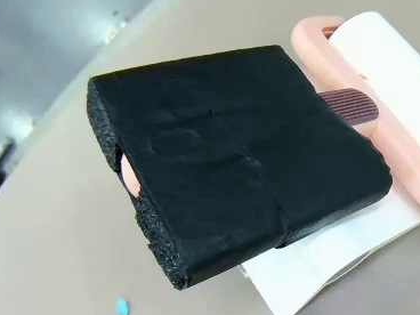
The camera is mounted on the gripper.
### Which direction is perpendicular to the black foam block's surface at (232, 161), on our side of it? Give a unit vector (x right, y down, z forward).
(0.18, -0.60, -0.78)

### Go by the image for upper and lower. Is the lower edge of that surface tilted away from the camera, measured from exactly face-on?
No.

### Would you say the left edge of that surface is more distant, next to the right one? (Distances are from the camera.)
No.

